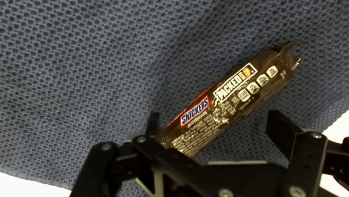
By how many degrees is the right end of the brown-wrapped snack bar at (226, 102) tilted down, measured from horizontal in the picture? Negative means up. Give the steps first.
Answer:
Ends: right (297, 47); left (164, 150)
Result: -38
